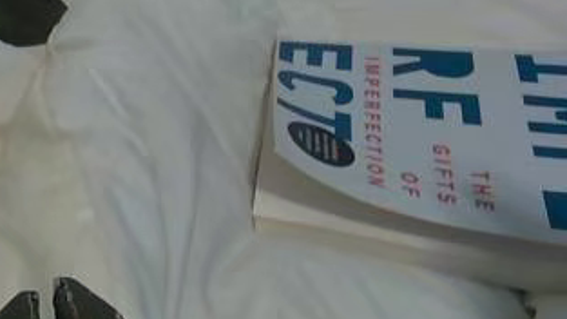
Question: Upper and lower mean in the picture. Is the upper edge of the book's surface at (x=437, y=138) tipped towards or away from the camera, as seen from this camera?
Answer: Away from the camera

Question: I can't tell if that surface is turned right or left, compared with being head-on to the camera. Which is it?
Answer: Right

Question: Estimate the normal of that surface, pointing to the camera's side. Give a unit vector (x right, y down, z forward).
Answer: (0.14, -0.73, -0.67)

